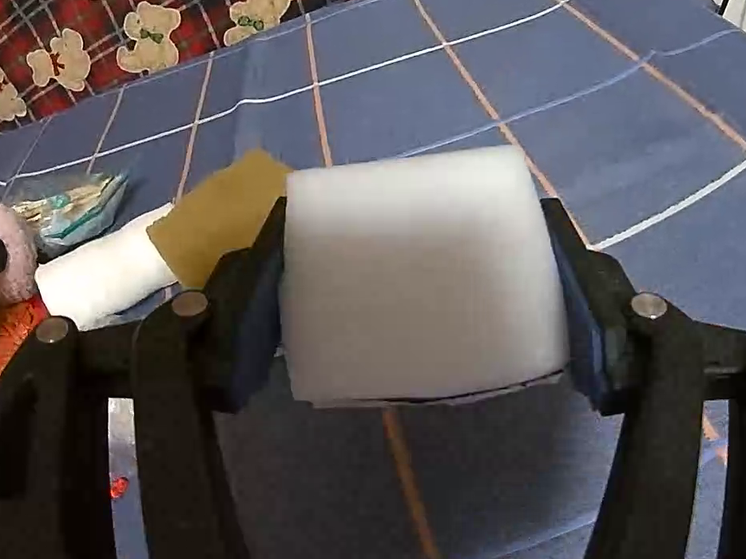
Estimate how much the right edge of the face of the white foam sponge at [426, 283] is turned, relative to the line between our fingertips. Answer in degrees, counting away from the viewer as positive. -4
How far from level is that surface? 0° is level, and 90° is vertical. 23 deg
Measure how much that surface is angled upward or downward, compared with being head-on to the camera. 11 deg up
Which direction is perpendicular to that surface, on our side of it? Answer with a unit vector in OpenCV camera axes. x=-0.14, y=-0.20, z=-0.97
